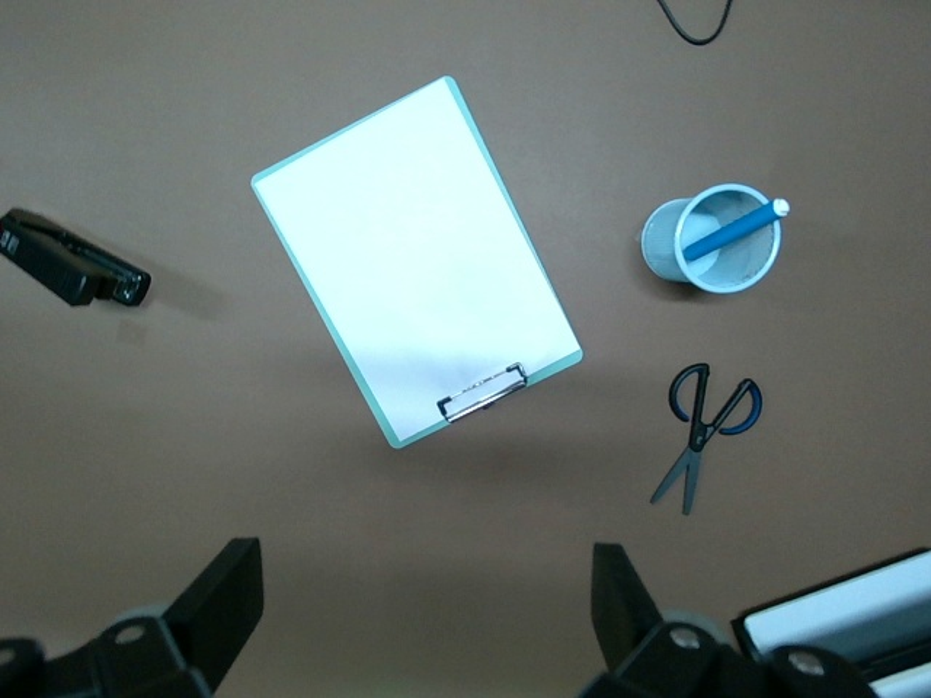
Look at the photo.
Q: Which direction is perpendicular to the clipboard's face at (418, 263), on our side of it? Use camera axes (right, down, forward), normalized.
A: [-0.01, 0.14, -0.99]
